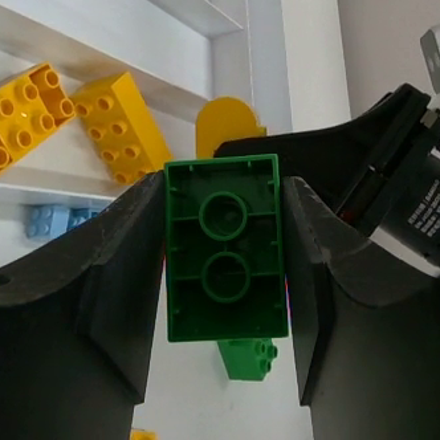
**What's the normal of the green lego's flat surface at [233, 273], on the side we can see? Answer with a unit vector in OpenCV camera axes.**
(-0.15, -0.15, -0.98)

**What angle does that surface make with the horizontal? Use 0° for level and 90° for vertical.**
69°.

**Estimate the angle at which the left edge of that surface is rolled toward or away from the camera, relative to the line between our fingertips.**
5° away from the camera.

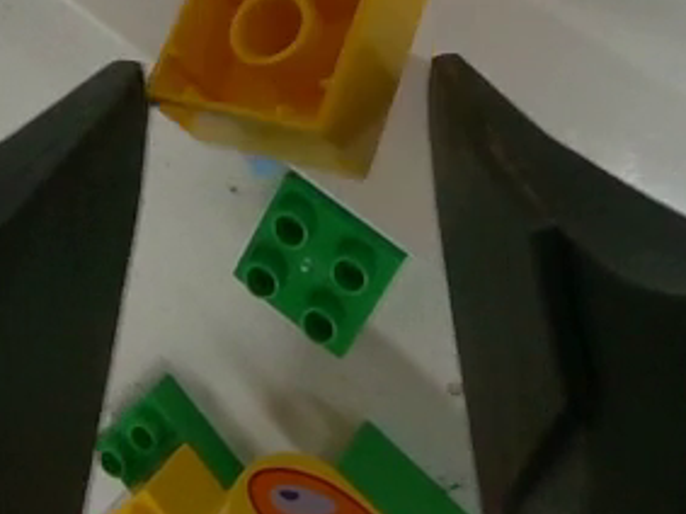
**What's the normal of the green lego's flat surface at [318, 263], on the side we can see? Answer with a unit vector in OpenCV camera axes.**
(-0.41, 0.42, -0.81)

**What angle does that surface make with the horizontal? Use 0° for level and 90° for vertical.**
3°.

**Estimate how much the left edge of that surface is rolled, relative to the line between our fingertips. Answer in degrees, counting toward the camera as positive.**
-25

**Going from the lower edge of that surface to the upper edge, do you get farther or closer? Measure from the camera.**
Closer.

